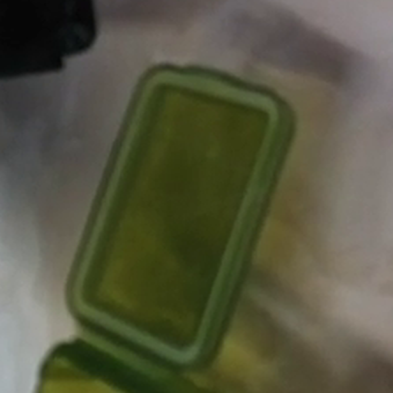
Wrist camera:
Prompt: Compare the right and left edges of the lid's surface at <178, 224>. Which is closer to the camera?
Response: right

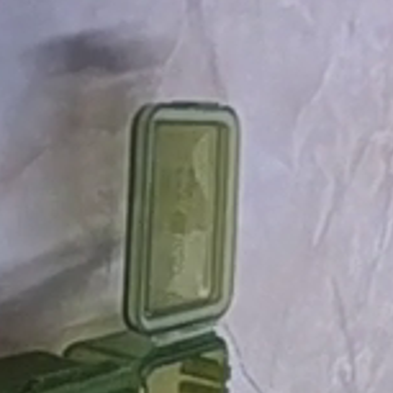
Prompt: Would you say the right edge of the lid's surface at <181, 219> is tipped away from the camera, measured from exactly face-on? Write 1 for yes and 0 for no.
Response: 1

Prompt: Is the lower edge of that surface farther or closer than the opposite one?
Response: farther

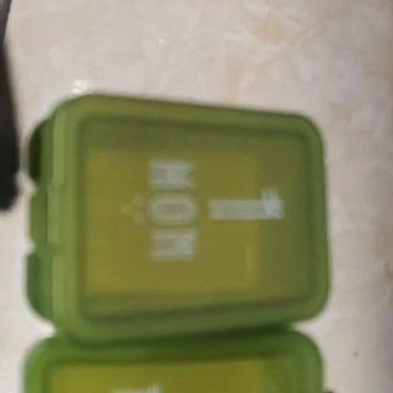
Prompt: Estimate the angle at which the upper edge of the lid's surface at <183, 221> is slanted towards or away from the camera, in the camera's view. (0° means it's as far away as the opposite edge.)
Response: away by 2 deg

